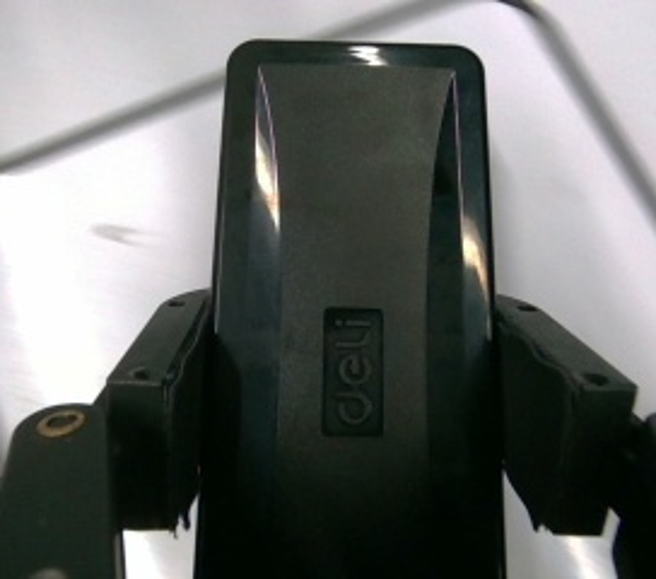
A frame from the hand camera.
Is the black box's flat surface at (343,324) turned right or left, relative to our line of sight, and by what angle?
3 degrees right
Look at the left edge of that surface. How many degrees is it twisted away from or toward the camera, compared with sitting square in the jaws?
3 degrees away from the camera
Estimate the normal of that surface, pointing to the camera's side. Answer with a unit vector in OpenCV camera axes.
x=0.03, y=-0.20, z=-0.98
